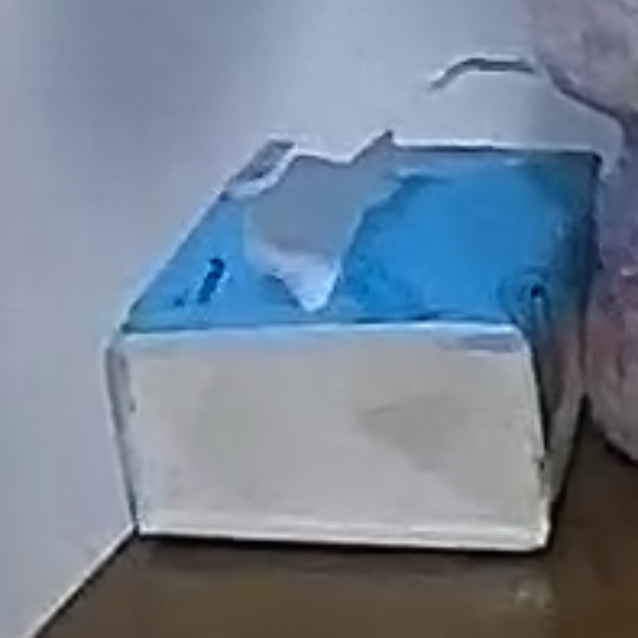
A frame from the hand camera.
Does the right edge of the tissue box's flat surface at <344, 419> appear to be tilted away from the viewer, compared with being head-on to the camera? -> No.
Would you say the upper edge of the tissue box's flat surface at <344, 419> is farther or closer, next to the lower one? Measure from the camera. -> Closer.
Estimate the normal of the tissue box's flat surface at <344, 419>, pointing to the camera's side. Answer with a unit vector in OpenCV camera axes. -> [-0.23, 0.35, -0.91]
